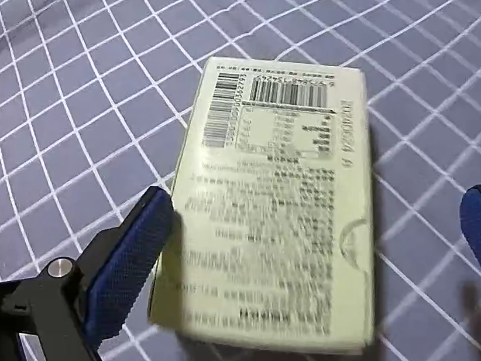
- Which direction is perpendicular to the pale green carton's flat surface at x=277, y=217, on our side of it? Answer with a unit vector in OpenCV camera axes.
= x=-0.07, y=-0.40, z=-0.91
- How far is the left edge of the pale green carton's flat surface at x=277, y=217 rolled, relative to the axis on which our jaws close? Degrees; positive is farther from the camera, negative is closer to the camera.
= -5
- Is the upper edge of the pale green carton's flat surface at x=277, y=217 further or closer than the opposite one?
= further
